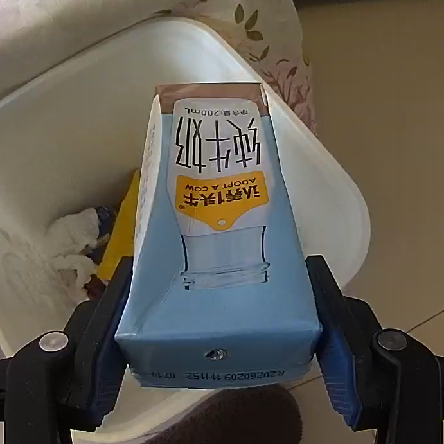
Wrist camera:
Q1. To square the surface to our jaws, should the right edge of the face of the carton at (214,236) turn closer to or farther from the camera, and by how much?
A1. turn it farther from the camera by 2 degrees

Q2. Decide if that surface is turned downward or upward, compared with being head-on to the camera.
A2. up

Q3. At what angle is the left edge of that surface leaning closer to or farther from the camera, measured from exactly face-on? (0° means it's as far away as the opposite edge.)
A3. farther by 4 degrees

